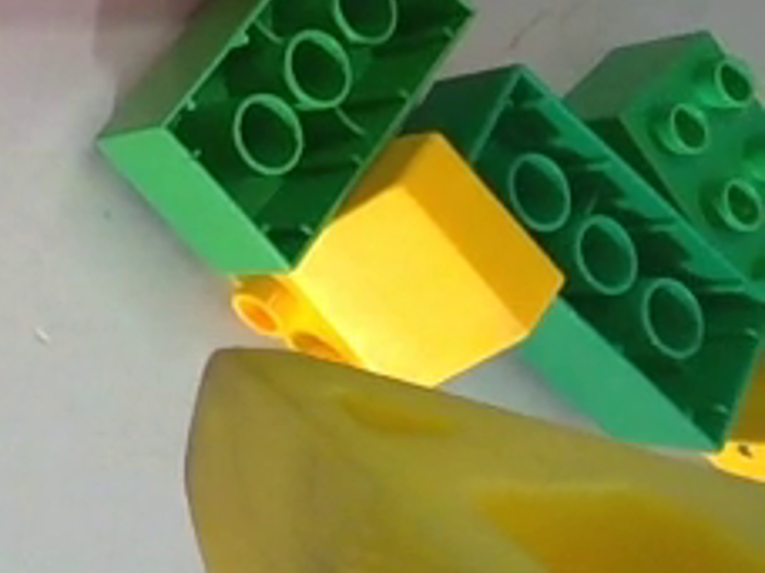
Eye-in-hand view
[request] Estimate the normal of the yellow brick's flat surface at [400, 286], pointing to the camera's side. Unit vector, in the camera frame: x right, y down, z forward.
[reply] x=0.13, y=0.46, z=-0.88
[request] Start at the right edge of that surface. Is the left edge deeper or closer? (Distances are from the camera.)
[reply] closer
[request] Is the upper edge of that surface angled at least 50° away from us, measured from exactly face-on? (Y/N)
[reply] N
